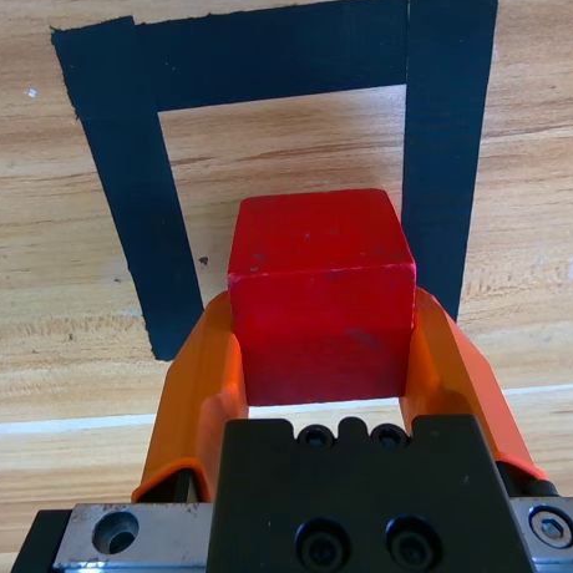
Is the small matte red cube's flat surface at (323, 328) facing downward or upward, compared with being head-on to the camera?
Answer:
Down
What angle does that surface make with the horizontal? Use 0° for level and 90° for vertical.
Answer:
3°
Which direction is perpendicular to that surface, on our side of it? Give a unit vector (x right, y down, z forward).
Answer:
x=0.00, y=0.52, z=-0.85
